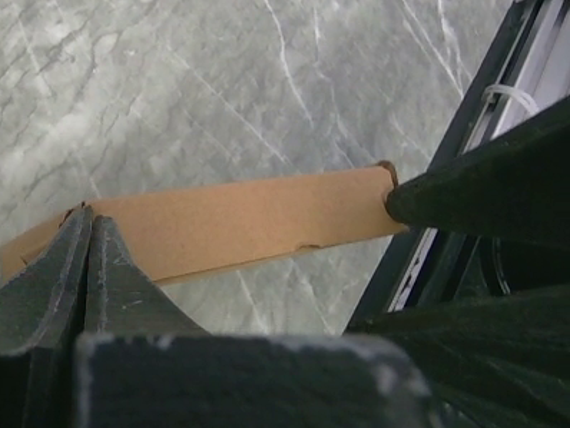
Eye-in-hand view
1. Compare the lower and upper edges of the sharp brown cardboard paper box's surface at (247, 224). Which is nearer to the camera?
Lower
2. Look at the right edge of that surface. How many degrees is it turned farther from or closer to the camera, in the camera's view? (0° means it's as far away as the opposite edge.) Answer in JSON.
{"direction": "farther", "degrees": 36}
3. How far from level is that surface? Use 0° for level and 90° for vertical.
10°
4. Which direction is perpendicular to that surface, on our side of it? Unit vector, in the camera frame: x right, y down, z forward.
[0.59, -0.38, -0.71]
